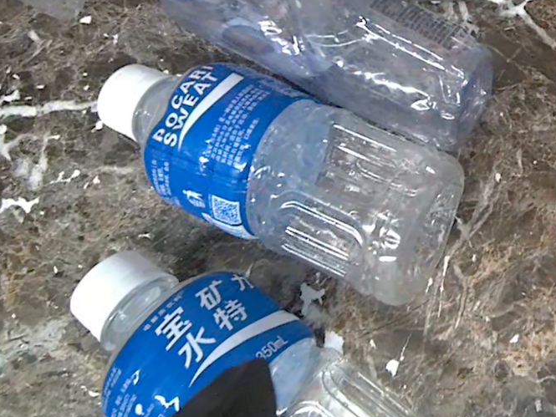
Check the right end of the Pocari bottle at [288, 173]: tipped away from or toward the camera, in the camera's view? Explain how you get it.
Ends: right [445, 248]; left [102, 86]
Axis, left to right (right, down, forward): [0.81, 0.42, -0.42]
Result: toward
